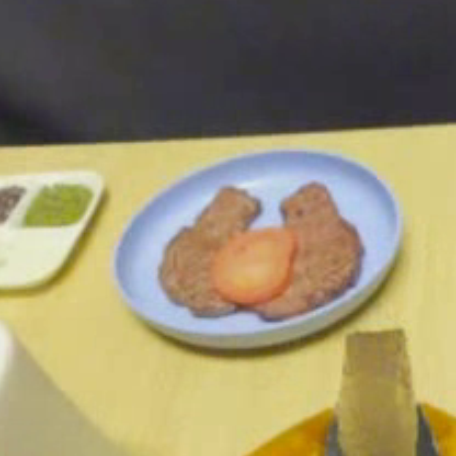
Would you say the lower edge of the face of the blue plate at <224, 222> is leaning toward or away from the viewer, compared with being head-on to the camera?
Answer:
toward the viewer
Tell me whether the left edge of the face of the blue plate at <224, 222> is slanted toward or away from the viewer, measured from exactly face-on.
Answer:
away from the viewer
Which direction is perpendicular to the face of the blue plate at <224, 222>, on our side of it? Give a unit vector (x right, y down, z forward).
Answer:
(-0.28, -0.73, -0.62)
